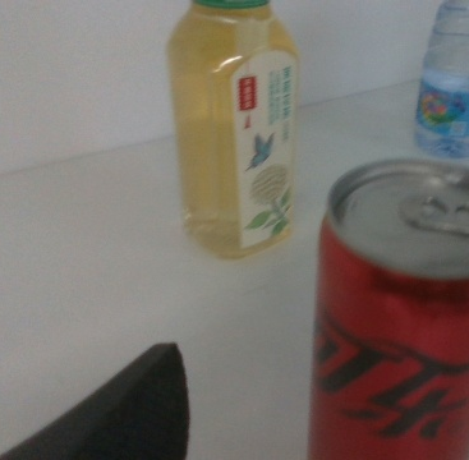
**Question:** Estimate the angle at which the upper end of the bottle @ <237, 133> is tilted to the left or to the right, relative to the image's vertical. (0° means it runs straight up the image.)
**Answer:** left by 4°

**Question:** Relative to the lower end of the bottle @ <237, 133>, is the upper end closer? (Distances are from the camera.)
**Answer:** yes

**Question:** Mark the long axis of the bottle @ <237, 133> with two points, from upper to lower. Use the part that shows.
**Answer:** <227, 0> and <245, 256>

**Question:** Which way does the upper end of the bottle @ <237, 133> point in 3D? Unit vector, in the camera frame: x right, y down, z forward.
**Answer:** [-0.06, -0.81, -0.59]

